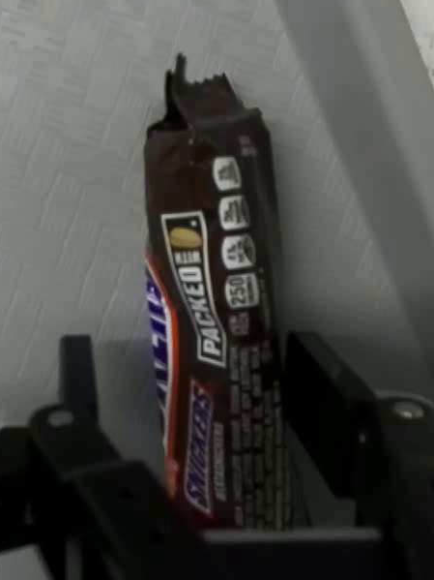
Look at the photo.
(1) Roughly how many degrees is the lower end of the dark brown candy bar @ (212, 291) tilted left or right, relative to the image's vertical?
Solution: 4° right
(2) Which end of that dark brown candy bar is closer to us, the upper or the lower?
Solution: the upper end
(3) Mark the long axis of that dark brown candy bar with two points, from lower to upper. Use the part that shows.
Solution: (228, 529) and (196, 54)
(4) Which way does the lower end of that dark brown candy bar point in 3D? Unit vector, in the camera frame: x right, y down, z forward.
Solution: [0.06, 0.98, 0.16]
